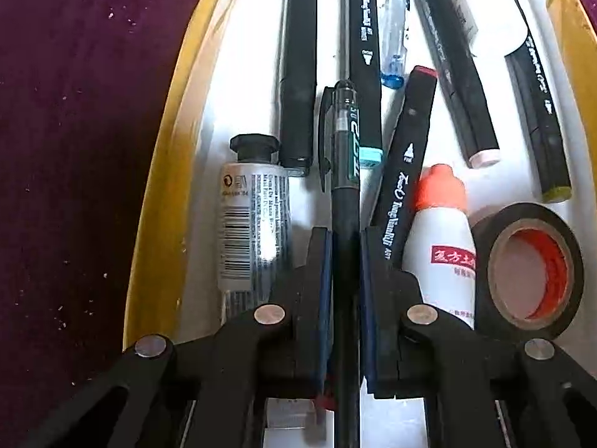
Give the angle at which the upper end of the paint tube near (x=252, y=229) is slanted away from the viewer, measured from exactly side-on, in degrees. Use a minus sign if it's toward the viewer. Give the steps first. Ends: upper (x=263, y=133); lower (x=245, y=323)
Axis, lower to upper (right, down, forward): x=0.08, y=-0.99, z=0.10
Result: 4
